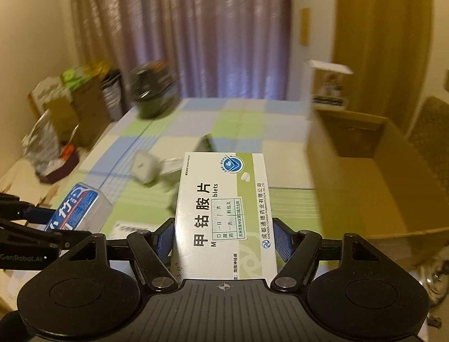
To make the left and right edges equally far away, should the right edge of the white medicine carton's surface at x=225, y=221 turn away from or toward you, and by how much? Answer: Turn it toward me by 2 degrees
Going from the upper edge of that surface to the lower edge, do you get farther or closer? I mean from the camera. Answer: Closer
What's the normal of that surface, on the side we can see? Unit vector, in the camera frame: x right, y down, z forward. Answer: x=0.02, y=-0.60, z=-0.80
